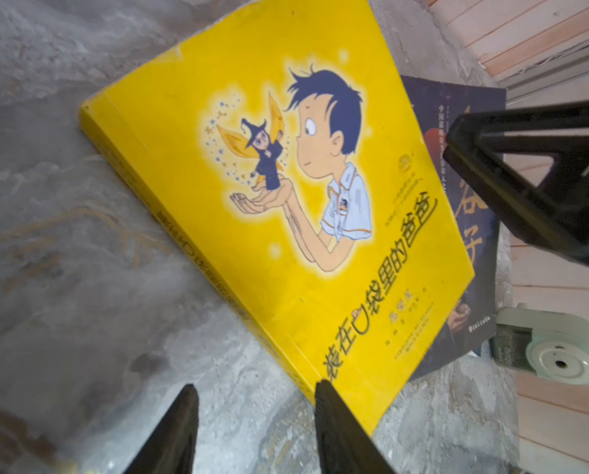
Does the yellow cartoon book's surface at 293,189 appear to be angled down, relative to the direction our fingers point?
No.
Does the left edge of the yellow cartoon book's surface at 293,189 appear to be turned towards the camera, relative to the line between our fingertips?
Yes.
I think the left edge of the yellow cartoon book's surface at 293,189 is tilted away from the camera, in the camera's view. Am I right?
No.
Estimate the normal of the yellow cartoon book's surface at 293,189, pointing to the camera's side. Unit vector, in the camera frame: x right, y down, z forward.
(0.58, 0.07, -0.81)
